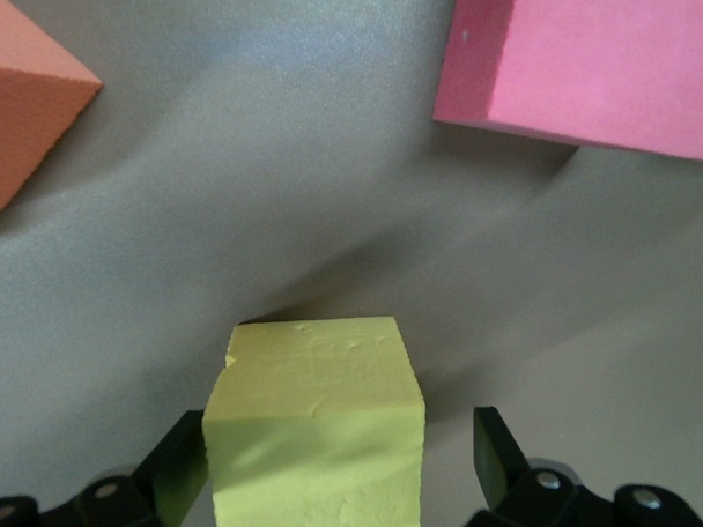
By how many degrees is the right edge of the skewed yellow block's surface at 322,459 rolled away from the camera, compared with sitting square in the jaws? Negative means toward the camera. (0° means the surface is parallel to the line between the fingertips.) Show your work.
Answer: Normal (right, down, forward): [0.01, 0.27, -0.96]
Line between the fingertips: [1.00, -0.01, -0.04]
Result: 3
